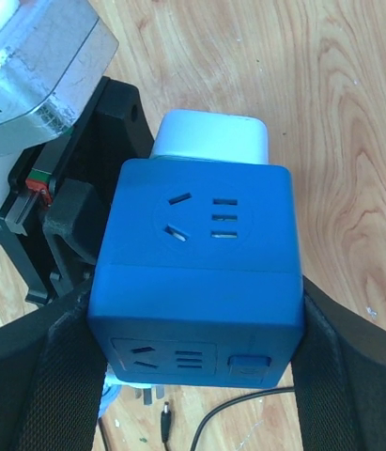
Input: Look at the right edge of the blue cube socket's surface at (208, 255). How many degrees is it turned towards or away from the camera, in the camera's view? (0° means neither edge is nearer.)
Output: Away from the camera by 3°
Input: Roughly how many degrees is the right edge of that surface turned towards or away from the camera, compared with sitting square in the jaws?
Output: Away from the camera by 4°
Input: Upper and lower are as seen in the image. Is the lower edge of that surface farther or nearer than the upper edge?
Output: Nearer
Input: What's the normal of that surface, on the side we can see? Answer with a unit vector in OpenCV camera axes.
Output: x=0.02, y=-0.51, z=-0.86
